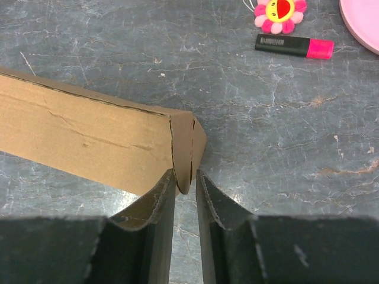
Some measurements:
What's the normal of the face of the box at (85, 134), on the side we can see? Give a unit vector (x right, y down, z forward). (-0.16, 0.02, -0.99)
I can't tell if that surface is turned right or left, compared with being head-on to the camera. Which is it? Left
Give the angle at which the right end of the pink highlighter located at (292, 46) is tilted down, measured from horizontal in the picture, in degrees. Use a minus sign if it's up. 7
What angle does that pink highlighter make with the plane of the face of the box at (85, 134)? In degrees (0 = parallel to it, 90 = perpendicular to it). 2 degrees
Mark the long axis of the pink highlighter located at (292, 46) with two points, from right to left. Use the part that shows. (333, 51) and (256, 41)
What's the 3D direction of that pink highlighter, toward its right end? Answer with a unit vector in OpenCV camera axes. (0.96, 0.20, -0.19)
